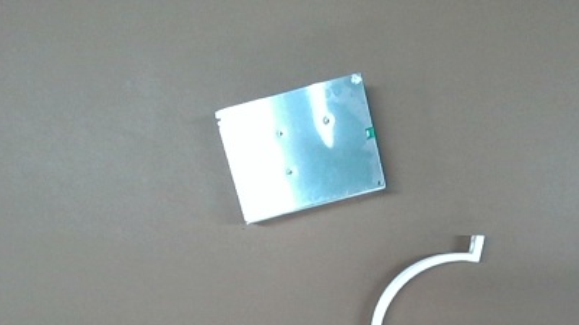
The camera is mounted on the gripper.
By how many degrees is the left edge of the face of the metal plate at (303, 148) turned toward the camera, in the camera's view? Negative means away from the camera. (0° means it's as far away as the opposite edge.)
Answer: -2
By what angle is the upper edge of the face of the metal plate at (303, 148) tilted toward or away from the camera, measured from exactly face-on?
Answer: 5 degrees away
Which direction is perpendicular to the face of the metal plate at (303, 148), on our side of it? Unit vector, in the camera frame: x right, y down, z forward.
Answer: [-0.06, -0.07, -1.00]
